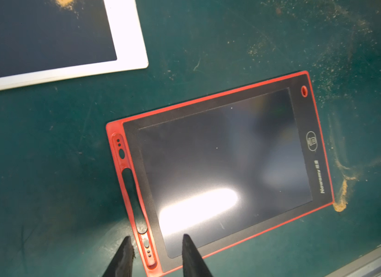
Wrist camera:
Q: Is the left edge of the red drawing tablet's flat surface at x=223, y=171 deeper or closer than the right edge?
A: closer
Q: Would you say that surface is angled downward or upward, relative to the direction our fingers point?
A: up
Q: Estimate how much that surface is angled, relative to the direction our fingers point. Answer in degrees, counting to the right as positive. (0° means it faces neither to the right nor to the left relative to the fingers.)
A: 9
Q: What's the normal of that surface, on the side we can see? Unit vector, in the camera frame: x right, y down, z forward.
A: x=0.35, y=-0.05, z=-0.94
